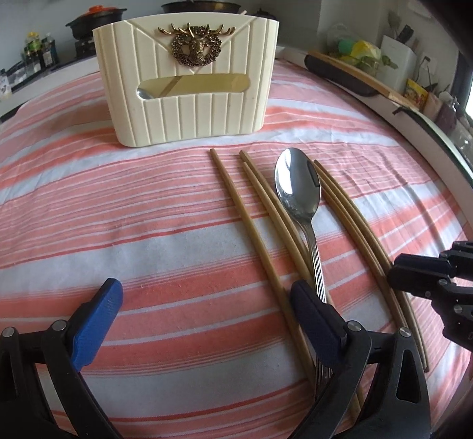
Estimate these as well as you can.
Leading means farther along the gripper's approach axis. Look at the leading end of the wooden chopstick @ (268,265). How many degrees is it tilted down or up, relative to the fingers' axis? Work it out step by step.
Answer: Ends: upper (210,149); lower (314,384)
Axis, lower to upper (right, down, forward): [-0.36, -0.79, 0.50]
Fingers: [-0.16, -0.25, 0.96]
Result: up by 40°
